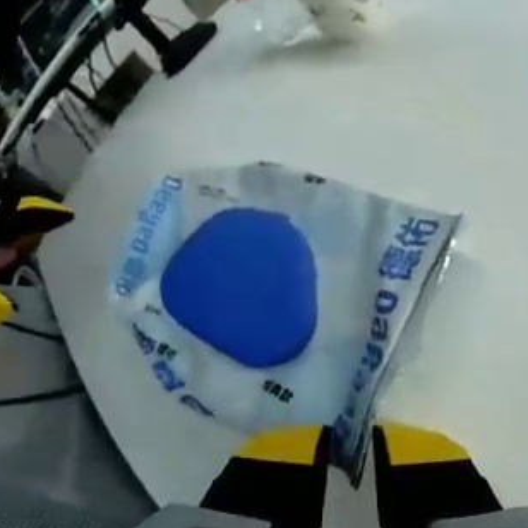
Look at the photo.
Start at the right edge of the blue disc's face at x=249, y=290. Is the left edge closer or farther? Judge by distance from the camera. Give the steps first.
Normal (right, down, forward): (-0.57, -0.38, -0.73)
Result: farther
